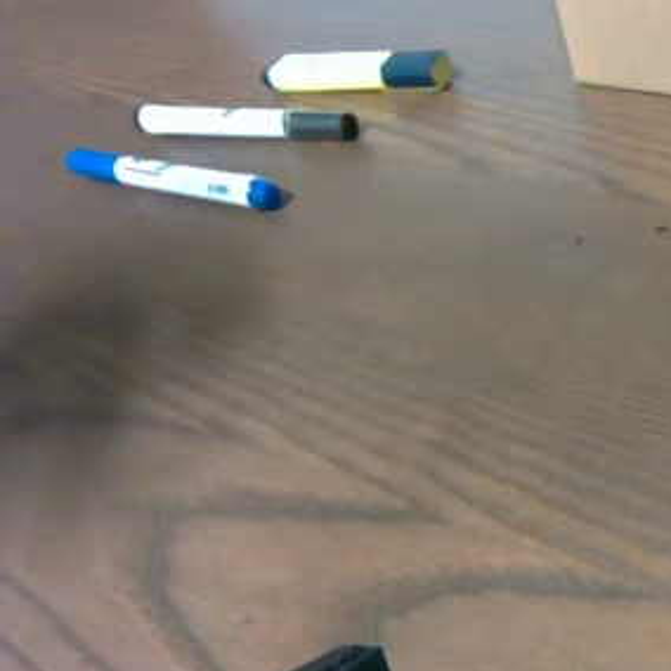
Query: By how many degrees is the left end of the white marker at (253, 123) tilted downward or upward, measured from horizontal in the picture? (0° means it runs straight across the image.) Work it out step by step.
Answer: Ends: left (136, 118); right (357, 126)
Result: 2° up
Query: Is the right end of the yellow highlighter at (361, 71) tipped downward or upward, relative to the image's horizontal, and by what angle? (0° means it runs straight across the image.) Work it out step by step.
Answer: Ends: right (452, 68); left (262, 74)
Result: 2° up
